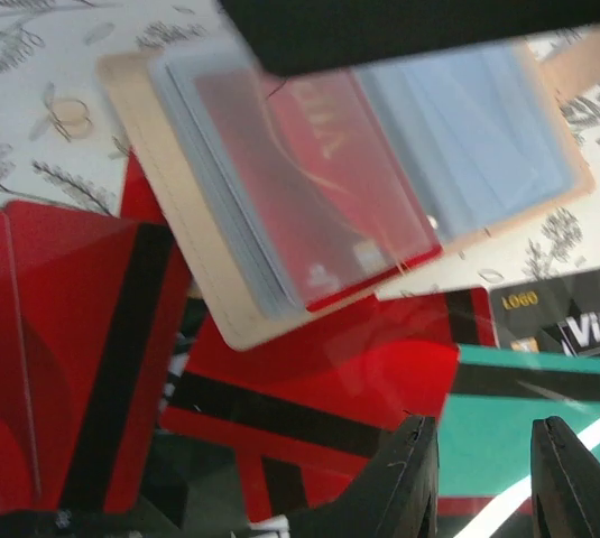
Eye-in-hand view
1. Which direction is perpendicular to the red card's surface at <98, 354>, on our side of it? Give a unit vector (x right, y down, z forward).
x=-0.02, y=-0.20, z=-0.98
